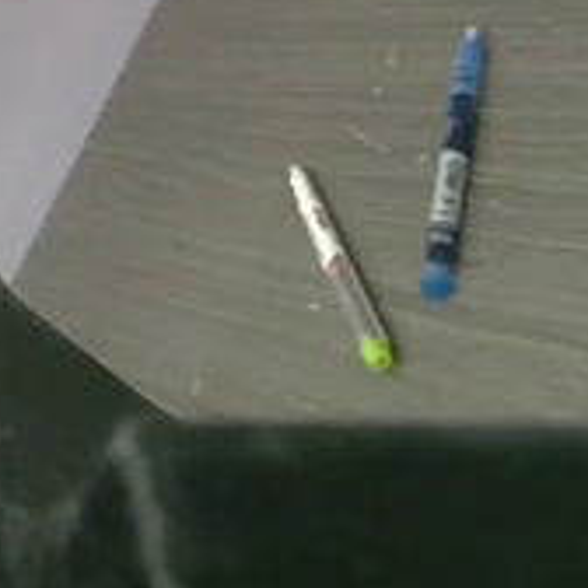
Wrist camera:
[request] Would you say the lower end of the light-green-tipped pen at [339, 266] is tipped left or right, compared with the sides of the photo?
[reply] right
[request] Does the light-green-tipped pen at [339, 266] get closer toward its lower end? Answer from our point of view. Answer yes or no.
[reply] yes
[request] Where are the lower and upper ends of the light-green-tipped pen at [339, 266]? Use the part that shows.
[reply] [389, 373] and [292, 164]
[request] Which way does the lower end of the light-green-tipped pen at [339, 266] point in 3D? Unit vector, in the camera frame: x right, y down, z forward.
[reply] [0.23, 0.61, -0.76]
